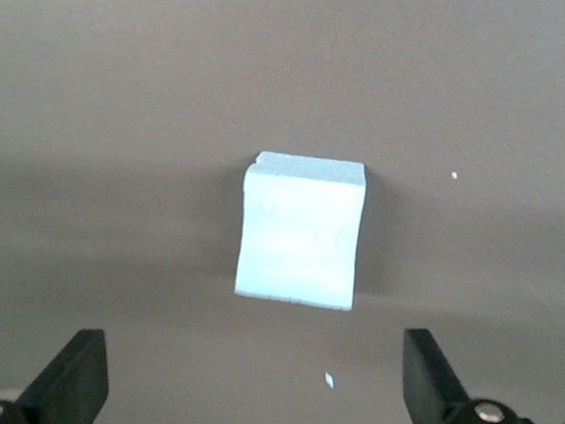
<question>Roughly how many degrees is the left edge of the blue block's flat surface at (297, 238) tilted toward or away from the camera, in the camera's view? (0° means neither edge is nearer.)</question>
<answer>5 degrees away</answer>
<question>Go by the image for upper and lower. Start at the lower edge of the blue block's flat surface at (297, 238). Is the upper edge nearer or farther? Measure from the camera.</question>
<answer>nearer</answer>
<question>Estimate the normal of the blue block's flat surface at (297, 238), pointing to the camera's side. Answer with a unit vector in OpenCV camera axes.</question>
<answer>(-0.11, 0.27, -0.96)</answer>
